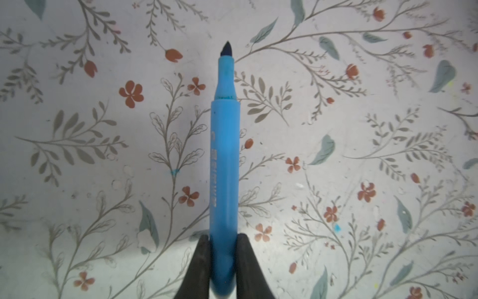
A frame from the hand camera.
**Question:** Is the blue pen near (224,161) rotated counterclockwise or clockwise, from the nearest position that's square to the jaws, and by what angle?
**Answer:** CW by 1 degree

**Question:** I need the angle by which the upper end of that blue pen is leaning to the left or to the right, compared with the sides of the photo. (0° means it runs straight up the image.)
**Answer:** Right by 1 degree

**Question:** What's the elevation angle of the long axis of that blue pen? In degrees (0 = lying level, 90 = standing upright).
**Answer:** 3 degrees

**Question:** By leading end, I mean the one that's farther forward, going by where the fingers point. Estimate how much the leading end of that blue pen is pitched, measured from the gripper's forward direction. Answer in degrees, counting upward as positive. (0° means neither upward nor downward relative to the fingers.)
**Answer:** 66

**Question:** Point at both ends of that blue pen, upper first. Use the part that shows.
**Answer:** (226,41) and (221,296)

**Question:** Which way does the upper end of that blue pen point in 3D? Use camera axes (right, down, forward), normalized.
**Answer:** (0.02, -1.00, -0.06)

